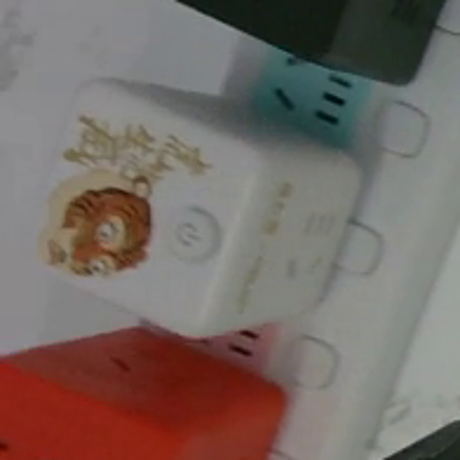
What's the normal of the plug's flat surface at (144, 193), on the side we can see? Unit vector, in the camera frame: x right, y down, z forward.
(-0.51, 0.04, -0.86)
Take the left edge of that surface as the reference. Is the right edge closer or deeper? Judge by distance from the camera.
Closer
